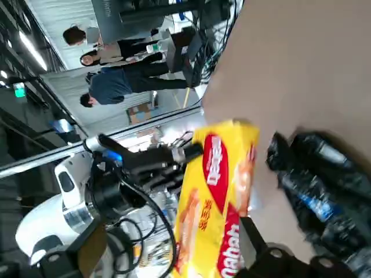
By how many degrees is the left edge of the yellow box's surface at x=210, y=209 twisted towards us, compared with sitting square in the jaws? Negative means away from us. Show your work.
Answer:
Normal (right, down, forward): [-0.80, -0.25, -0.55]
Line between the fingertips: [1.00, -0.01, -0.01]
Result: -52
